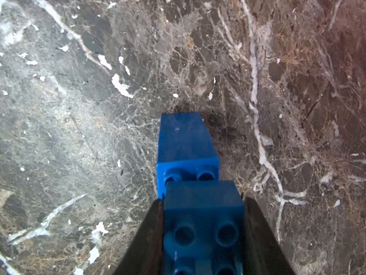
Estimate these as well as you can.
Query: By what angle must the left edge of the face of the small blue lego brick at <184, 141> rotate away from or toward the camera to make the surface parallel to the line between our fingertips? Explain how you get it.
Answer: Normal (right, down, forward): x=-0.05, y=-0.91, z=-0.40
Line between the fingertips: x=1.00, y=0.02, z=-0.08
Result: turn it 2 degrees toward the camera
